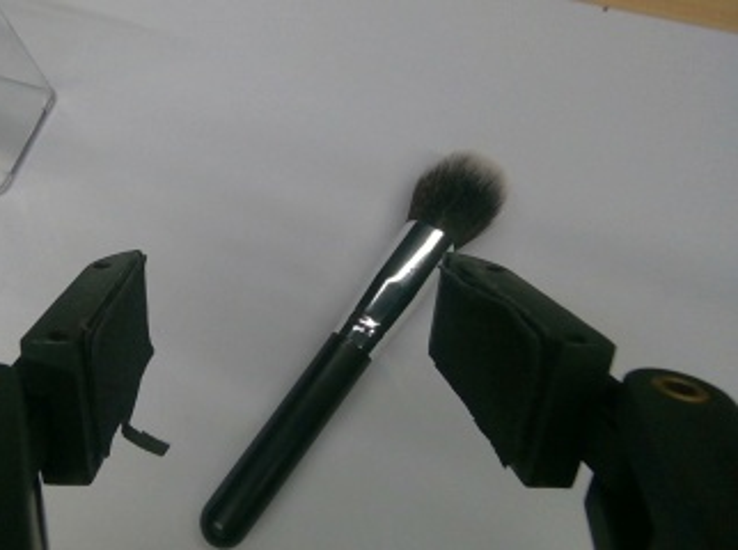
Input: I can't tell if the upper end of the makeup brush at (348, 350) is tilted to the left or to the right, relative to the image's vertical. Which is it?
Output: right
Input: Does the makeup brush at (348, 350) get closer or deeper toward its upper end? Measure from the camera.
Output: deeper
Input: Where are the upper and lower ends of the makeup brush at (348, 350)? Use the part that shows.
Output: (485, 159) and (209, 541)
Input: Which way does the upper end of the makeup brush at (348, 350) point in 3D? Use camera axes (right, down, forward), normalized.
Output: (0.56, -0.78, 0.28)
